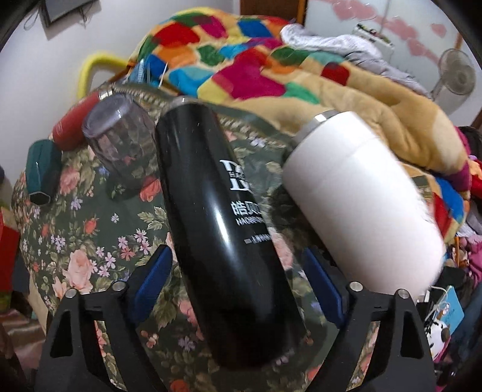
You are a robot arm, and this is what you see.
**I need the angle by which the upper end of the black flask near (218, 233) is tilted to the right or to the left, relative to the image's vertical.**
To the left by 17 degrees.

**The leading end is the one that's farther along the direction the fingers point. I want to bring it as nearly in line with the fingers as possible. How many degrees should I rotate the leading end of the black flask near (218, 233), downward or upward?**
Turn it downward by 53 degrees.

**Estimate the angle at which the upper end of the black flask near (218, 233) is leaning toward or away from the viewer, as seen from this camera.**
Away from the viewer by 24 degrees.

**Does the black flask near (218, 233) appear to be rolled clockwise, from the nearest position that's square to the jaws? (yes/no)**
No.

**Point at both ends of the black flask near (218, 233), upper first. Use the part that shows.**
(181, 96) and (265, 364)

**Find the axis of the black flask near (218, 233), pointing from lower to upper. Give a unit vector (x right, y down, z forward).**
(-0.32, -0.88, 0.36)

